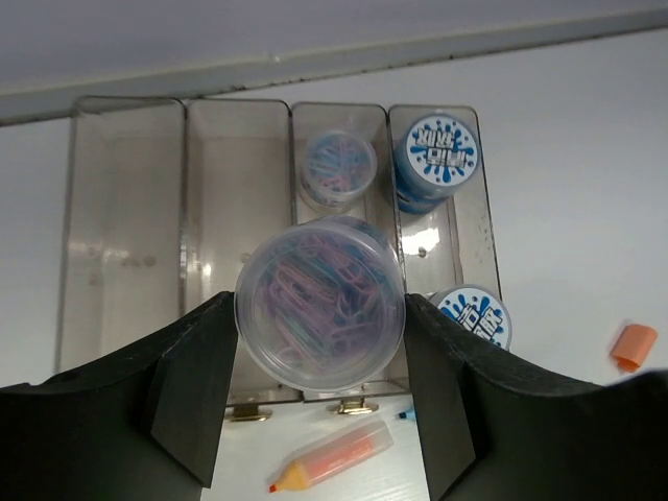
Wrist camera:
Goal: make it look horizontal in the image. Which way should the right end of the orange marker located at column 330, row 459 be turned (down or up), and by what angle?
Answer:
Turn it down by 27°
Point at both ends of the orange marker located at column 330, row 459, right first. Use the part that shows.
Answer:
column 388, row 430 and column 269, row 490
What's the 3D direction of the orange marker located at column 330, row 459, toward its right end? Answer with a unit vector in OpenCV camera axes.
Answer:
[0.91, -0.34, 0.25]
